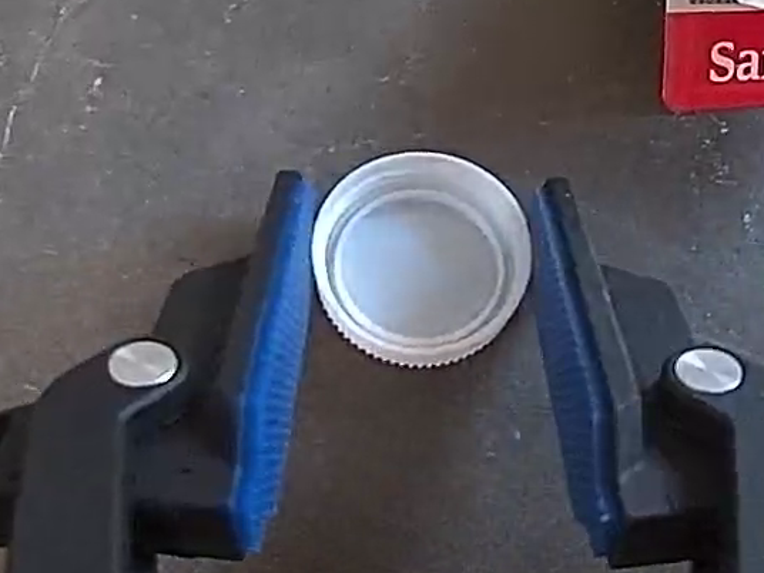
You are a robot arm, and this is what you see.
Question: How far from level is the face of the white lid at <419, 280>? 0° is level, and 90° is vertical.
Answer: 12°

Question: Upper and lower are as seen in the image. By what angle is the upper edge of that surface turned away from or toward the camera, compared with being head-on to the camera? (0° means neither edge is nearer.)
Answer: away from the camera by 8°

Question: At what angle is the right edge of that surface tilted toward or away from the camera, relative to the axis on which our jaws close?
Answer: away from the camera by 4°

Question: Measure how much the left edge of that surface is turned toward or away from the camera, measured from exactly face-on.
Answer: toward the camera by 5°

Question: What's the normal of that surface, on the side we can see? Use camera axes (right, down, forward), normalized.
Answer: x=0.04, y=-0.13, z=-0.99

